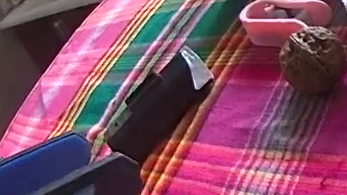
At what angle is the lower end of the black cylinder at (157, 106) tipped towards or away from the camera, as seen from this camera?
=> away by 2 deg
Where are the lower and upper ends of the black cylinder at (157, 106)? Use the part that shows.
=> (115, 155) and (202, 58)
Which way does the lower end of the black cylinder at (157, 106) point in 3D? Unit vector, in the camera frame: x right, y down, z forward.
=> (-0.72, 0.69, 0.00)
